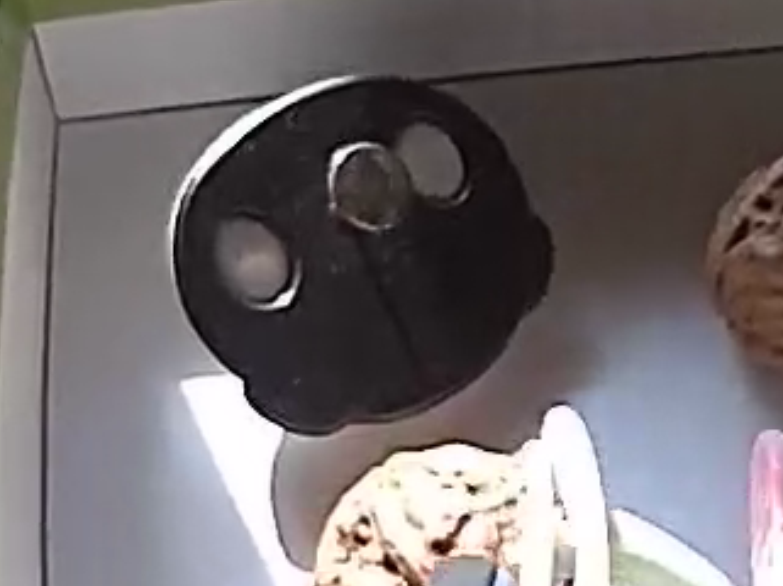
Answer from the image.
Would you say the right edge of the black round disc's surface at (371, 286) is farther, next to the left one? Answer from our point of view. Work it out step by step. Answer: Normal (right, down, forward): (0.30, -0.23, -0.92)
Result: yes
